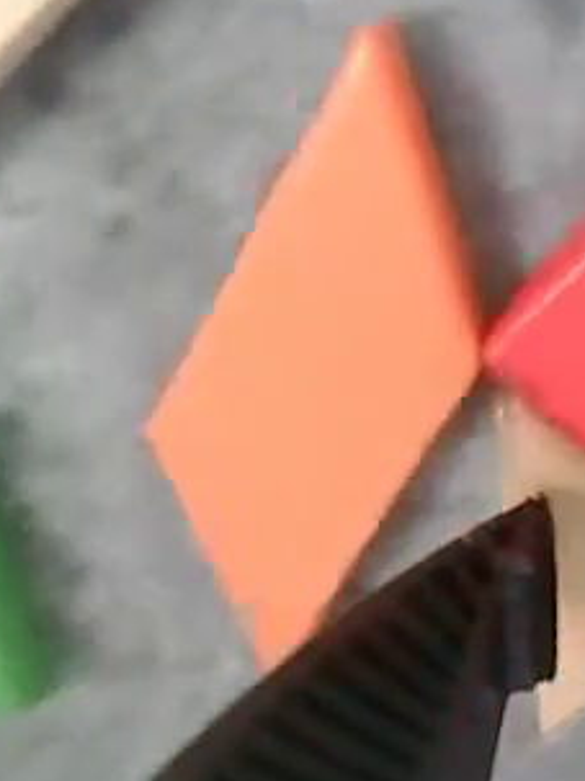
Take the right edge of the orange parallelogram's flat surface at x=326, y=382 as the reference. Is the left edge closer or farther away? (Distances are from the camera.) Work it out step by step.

Normal (right, down, forward): [-0.35, 0.47, -0.81]
Result: Farther away.

